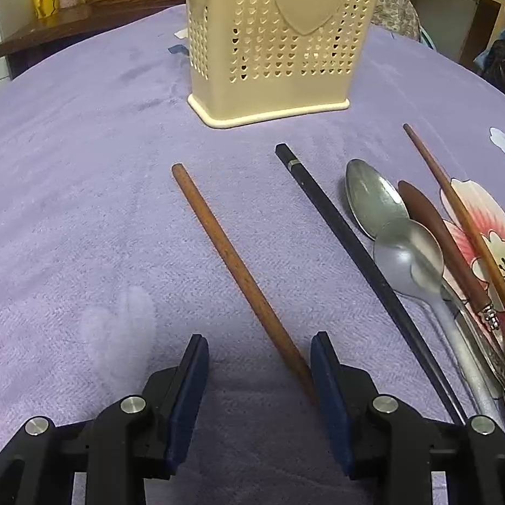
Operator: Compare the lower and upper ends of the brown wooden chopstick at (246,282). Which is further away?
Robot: The upper end
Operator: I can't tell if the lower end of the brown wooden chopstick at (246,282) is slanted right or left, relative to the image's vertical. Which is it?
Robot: Right
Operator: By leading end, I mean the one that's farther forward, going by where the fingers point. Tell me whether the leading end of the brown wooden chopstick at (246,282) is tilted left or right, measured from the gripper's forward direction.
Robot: Left
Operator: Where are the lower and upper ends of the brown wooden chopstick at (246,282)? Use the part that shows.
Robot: (319,399) and (175,164)
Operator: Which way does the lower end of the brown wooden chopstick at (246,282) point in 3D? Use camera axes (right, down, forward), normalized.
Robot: x=0.48, y=0.72, z=-0.50
